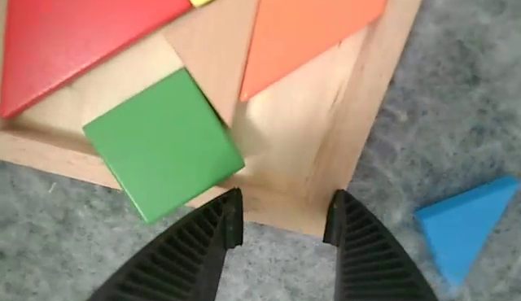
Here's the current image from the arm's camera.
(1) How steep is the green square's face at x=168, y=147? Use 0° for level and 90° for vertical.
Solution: 9°
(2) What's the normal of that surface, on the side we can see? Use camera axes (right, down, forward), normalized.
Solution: [0.05, 0.19, -0.98]
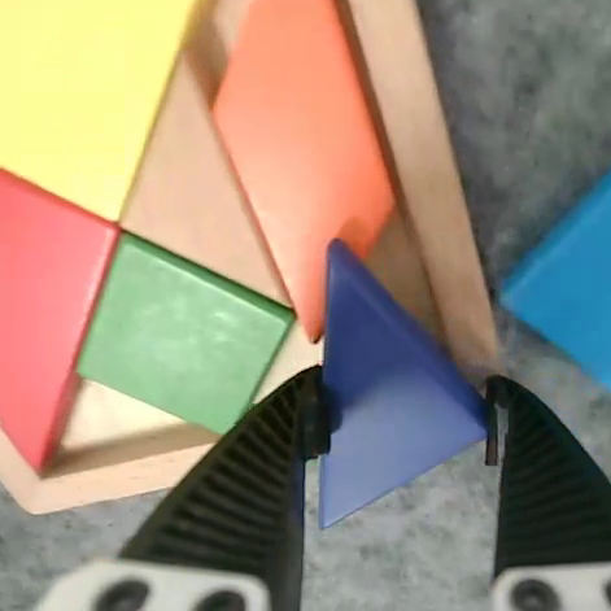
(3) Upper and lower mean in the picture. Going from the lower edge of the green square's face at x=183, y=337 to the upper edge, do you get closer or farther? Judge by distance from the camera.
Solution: Closer
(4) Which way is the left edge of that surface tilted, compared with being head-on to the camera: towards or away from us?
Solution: Away from us
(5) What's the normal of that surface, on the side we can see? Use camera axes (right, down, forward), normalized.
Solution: [-0.19, 0.46, -0.87]
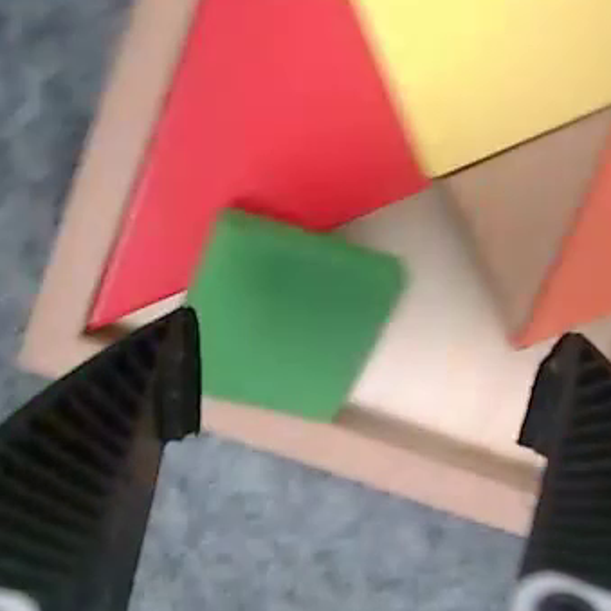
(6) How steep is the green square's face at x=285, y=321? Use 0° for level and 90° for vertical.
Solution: 2°
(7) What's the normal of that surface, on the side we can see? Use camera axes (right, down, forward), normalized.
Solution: [0.07, 0.42, -0.90]
